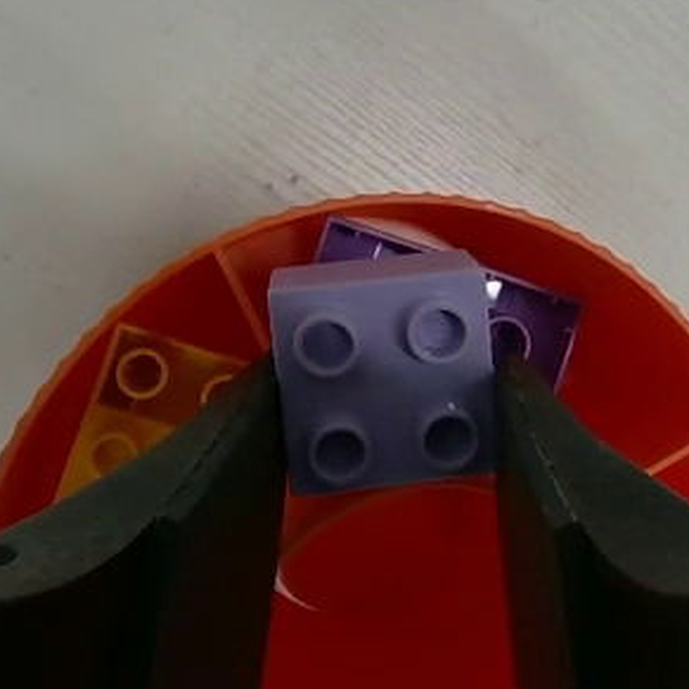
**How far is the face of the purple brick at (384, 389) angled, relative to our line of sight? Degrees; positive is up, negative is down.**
-9

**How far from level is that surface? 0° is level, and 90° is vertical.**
4°

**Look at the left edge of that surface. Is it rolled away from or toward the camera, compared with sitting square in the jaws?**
toward

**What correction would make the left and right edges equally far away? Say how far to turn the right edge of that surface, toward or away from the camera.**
turn it toward the camera by 6°

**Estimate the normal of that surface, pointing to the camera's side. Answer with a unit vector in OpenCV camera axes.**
x=0.05, y=0.12, z=-0.99

